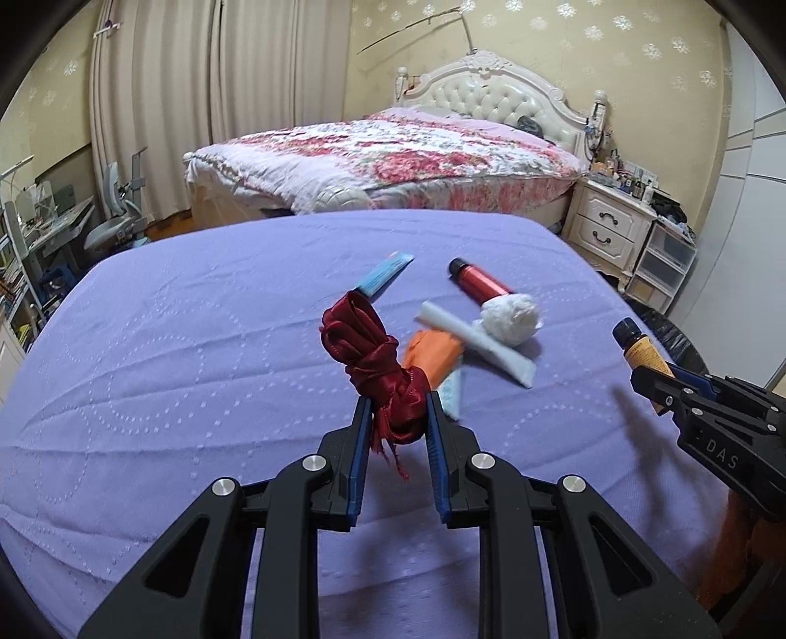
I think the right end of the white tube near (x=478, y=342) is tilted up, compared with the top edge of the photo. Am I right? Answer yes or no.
No.
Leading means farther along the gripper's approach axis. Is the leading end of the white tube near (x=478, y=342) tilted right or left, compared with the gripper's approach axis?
Left.
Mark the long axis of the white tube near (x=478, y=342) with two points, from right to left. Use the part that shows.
(x=536, y=378) and (x=420, y=307)
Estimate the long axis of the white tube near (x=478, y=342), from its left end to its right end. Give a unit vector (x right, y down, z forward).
[0.84, 0.51, -0.20]
